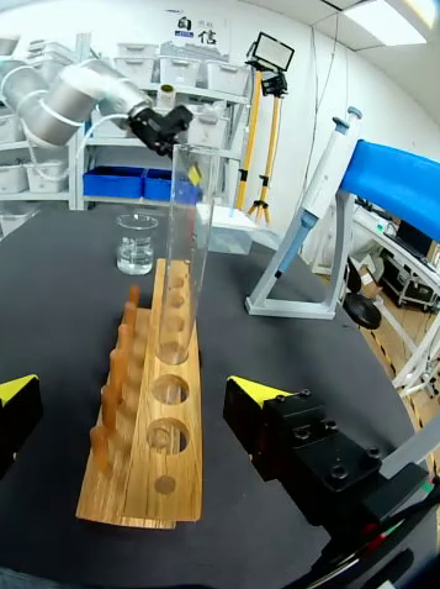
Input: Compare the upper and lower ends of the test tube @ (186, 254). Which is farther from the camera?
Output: Lower
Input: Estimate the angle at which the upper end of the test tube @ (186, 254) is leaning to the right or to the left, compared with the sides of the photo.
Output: Right by 6 deg
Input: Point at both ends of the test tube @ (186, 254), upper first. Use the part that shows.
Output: (195, 145) and (171, 364)
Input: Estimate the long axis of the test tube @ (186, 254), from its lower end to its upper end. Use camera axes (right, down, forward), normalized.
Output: (0.18, -0.86, -0.47)
